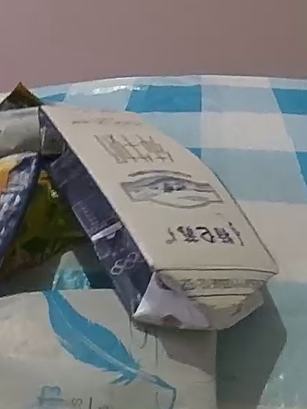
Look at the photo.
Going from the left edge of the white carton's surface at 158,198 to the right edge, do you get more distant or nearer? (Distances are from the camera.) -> more distant
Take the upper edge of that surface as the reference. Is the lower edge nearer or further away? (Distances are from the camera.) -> nearer
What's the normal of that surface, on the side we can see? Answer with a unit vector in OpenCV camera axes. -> x=0.22, y=-0.82, z=-0.53
